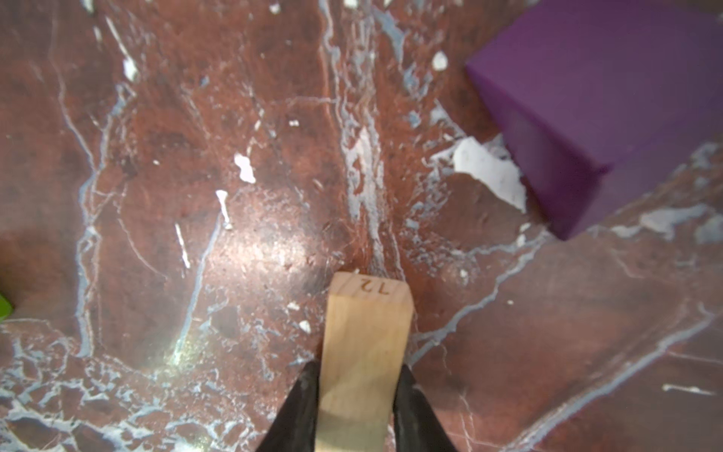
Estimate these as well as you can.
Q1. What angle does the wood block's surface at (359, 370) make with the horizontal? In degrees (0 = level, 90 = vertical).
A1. 3 deg

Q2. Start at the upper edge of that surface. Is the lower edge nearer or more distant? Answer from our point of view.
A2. more distant

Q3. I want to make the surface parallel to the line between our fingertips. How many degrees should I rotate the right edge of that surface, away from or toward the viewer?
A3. turn it 4 deg away from the viewer

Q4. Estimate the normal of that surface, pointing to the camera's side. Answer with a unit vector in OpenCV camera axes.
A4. x=-0.03, y=0.25, z=-0.97

